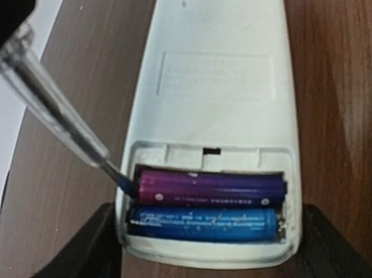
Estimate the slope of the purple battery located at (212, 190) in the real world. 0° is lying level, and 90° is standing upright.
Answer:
44°
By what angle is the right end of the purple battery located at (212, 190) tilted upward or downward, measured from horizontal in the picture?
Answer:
2° down
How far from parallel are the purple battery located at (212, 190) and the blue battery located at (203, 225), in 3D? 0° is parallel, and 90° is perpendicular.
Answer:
2°
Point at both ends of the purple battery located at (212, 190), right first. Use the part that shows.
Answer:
(285, 191) and (139, 185)
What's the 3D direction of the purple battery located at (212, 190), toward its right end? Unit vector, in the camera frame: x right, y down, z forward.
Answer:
[0.99, 0.05, -0.10]
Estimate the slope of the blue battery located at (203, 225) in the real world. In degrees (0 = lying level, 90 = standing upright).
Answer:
44°
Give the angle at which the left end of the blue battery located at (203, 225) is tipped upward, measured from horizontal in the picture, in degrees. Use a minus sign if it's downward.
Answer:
1
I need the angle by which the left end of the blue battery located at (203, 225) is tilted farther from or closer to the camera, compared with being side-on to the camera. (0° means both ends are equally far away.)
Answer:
1° farther
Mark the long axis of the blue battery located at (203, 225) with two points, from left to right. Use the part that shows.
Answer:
(129, 221) and (278, 224)
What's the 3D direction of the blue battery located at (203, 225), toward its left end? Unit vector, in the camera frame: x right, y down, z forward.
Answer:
[-1.00, -0.02, 0.08]
